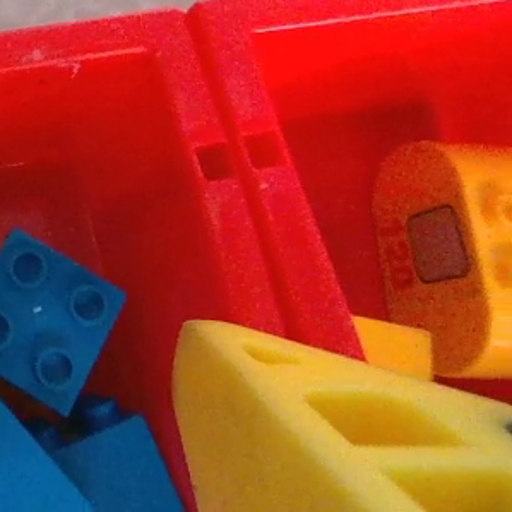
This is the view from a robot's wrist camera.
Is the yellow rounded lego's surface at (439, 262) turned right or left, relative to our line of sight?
left
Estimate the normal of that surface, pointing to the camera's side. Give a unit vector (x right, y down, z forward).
[-0.90, -0.01, -0.43]
